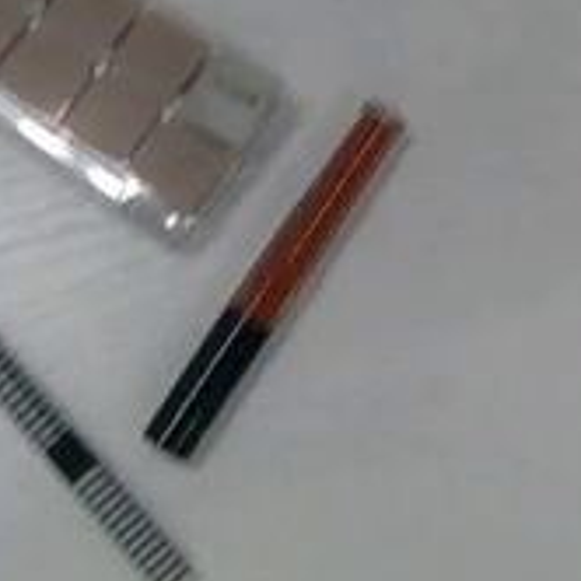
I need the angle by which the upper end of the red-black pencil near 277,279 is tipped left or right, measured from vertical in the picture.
right by 35 degrees
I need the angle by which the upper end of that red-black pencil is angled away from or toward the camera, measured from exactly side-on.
away from the camera by 12 degrees
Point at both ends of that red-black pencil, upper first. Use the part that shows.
392,113 and 160,449
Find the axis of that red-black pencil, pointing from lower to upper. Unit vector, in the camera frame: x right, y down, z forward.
(0.55, -0.81, 0.19)
